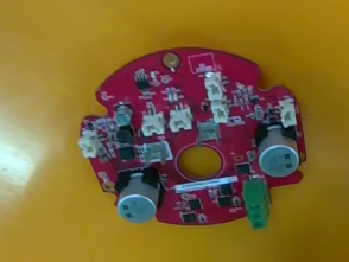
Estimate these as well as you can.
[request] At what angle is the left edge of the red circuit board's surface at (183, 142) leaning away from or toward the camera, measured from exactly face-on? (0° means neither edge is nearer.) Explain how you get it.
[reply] Normal (right, down, forward): x=-0.11, y=0.56, z=-0.82
Result: away by 7 degrees
